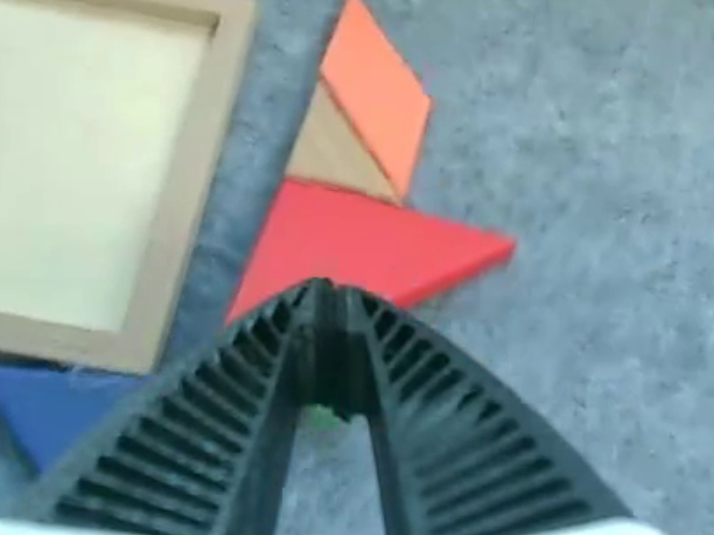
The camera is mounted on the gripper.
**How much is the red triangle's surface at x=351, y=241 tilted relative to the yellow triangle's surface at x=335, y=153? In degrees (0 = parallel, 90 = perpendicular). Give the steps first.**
Normal (right, down, forward): [0.06, -0.42, -0.91]
Other normal: [0.08, -0.35, -0.94]
Result: 5°

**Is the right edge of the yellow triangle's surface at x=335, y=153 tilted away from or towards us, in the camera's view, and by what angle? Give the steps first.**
Normal (right, down, forward): [0.08, -0.35, -0.94]
Result: 4° away

